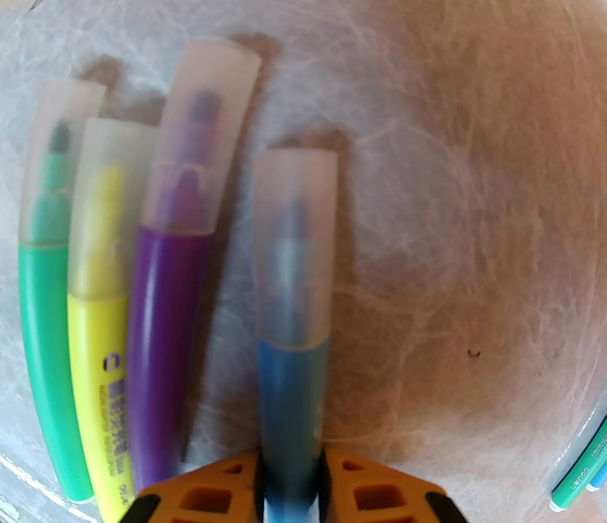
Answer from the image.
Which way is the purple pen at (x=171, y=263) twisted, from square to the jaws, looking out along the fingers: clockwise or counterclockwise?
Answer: clockwise
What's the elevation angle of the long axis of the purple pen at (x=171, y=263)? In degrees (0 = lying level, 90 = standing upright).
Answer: 4°
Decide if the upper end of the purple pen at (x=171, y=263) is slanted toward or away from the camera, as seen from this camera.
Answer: toward
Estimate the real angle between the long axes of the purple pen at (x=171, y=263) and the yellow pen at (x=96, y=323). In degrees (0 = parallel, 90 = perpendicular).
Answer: 3°
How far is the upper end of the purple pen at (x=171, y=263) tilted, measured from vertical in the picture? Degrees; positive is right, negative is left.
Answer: 10
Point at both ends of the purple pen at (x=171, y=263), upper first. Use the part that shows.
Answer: (x=229, y=40) and (x=152, y=493)
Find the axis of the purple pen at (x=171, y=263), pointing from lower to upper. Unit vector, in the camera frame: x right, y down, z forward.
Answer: x=0.25, y=-0.96, z=-0.16
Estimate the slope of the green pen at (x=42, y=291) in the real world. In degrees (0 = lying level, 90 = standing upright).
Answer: 3°
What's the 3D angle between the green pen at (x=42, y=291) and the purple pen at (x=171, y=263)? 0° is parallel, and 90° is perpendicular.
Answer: 2°
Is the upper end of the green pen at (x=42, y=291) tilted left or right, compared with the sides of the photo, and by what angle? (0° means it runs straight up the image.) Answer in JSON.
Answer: {"direction": "left", "degrees": 1}
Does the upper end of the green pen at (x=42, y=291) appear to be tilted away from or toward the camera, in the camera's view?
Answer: toward
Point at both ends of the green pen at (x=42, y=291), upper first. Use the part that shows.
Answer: (x=71, y=80) and (x=80, y=501)
